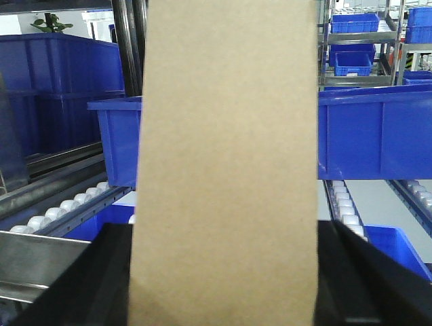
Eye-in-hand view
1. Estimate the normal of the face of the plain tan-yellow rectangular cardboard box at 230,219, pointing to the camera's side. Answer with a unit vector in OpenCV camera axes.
(-0.05, 0.05, -1.00)
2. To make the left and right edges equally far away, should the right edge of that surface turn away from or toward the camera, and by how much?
0°.
